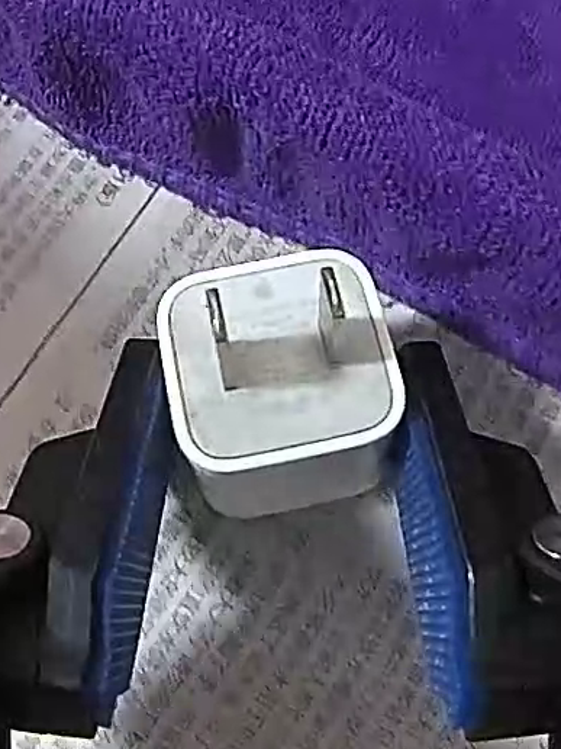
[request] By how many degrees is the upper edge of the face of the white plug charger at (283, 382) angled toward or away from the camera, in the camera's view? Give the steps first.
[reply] Normal (right, down, forward): (-0.08, -0.32, -0.94)
Result: away from the camera by 18 degrees
